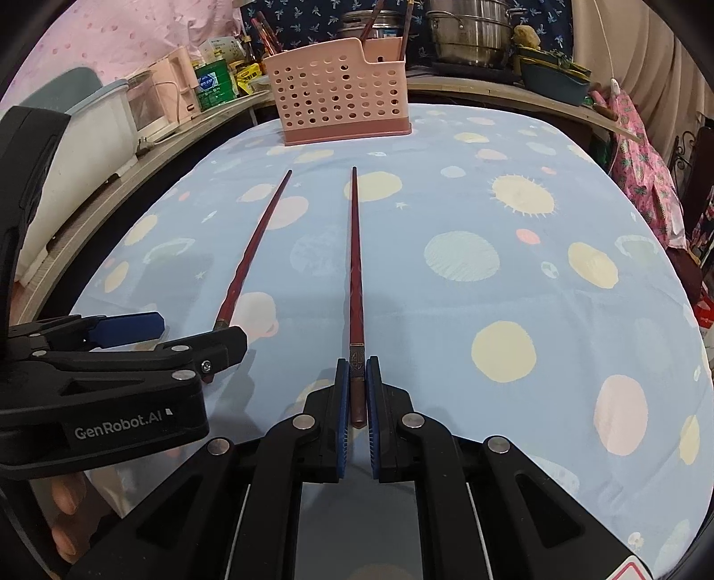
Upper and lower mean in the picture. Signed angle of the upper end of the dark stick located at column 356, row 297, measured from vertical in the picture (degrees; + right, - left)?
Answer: -1
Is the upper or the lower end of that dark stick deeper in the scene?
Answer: the upper end
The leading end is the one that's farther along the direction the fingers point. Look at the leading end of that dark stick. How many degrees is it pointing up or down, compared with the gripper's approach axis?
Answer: 35° up
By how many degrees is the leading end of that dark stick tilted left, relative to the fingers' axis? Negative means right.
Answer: 1
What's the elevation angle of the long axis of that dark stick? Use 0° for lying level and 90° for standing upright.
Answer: 2°
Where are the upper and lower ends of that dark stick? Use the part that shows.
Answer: column 354, row 167 and column 358, row 428
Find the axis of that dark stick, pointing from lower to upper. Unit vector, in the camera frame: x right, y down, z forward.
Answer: [-0.02, -0.74, 0.67]
